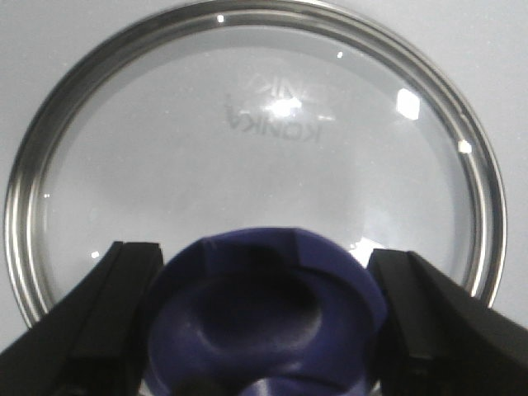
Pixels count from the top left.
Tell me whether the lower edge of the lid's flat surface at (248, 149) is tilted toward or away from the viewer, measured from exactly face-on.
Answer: away
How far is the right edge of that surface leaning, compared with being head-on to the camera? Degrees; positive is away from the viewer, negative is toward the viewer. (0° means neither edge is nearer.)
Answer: -2
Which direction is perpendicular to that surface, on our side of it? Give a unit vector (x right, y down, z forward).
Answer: x=0.01, y=0.26, z=-0.96
